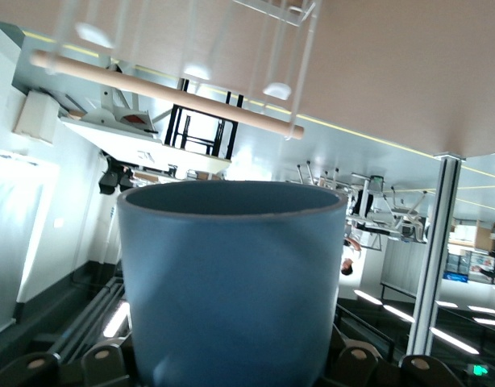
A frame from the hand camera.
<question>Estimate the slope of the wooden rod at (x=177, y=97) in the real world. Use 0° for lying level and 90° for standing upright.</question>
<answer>1°</answer>
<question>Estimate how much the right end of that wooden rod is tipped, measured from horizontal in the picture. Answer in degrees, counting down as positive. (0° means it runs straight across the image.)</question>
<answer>16</answer>
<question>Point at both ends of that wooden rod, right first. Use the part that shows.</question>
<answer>(x=291, y=130) and (x=31, y=55)</answer>
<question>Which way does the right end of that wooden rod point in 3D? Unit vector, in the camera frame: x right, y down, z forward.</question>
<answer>[0.96, 0.22, 0.20]</answer>
